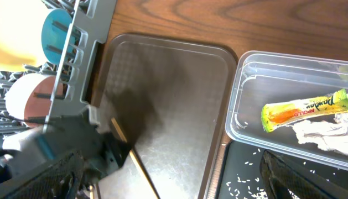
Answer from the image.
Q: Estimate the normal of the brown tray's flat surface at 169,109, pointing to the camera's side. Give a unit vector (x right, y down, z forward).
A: [-0.24, -0.09, -0.97]
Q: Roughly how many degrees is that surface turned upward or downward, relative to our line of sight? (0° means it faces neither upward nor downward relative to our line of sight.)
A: 3° up.
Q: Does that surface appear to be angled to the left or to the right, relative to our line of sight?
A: Left.
